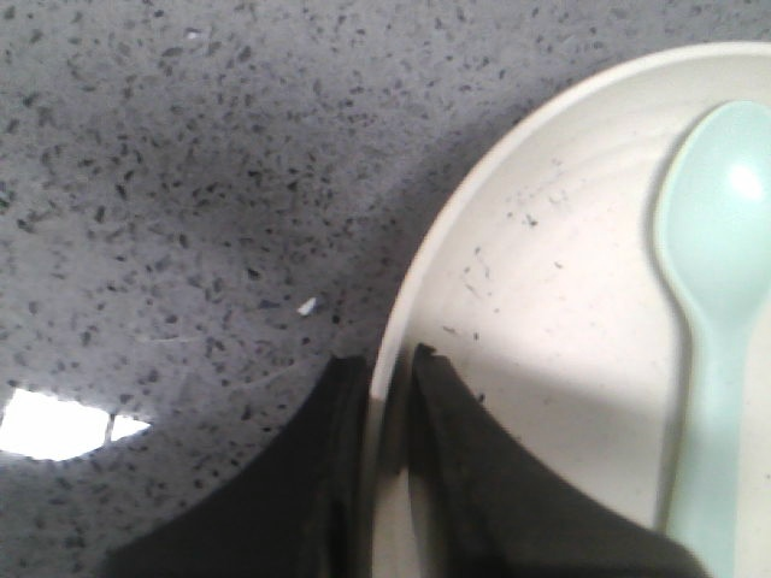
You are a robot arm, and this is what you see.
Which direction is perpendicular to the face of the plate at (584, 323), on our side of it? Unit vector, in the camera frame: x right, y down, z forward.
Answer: [0.23, 0.00, -0.97]
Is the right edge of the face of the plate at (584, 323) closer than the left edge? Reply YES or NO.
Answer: NO
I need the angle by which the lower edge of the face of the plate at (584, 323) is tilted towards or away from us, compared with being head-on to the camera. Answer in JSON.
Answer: {"direction": "away", "degrees": 3}
